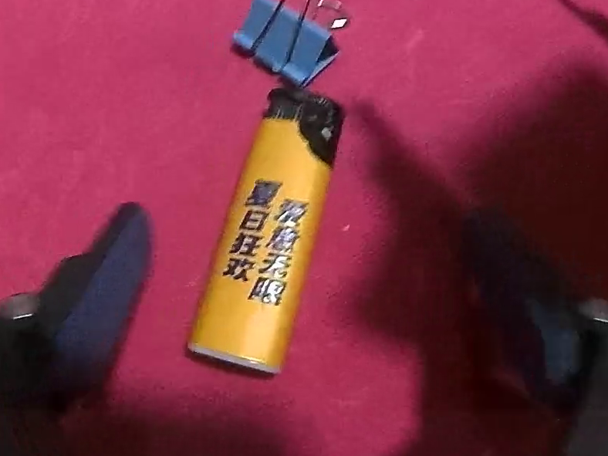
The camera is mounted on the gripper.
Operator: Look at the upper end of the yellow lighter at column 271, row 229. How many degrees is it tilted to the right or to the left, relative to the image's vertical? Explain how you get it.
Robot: Ends: upper column 310, row 92; lower column 233, row 364
Result: To the right by 16°.
